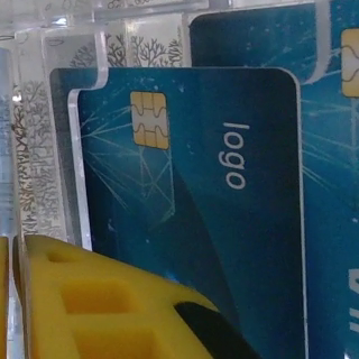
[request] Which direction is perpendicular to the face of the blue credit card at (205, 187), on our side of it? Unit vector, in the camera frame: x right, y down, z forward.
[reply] x=-0.50, y=0.31, z=-0.81
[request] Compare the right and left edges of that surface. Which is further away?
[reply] Left
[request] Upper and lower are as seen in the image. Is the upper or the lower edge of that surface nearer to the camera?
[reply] Upper
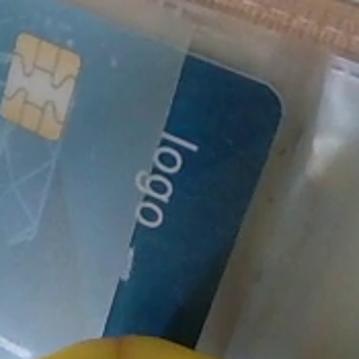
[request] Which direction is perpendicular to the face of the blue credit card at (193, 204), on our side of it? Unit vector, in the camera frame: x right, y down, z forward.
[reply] x=-0.31, y=0.29, z=-0.91
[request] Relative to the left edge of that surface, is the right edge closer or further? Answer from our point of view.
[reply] Closer
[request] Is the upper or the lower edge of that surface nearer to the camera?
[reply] Upper
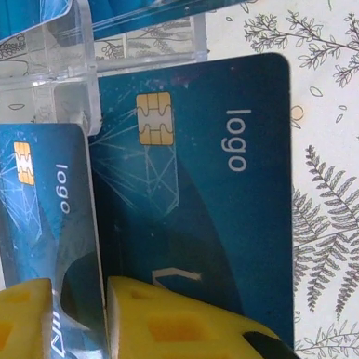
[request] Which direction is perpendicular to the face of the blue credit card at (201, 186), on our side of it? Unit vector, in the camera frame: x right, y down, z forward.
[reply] x=-0.47, y=0.23, z=-0.85
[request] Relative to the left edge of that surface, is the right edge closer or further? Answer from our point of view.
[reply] Closer
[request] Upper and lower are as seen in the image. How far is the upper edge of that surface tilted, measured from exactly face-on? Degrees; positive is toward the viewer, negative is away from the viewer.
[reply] 16
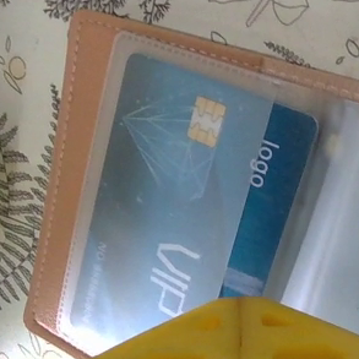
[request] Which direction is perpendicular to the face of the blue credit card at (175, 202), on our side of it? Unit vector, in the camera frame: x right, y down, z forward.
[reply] x=-0.53, y=0.15, z=-0.83
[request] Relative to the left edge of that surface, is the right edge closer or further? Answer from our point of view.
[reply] Closer
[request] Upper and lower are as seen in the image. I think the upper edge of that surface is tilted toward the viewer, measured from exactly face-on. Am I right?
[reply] Yes
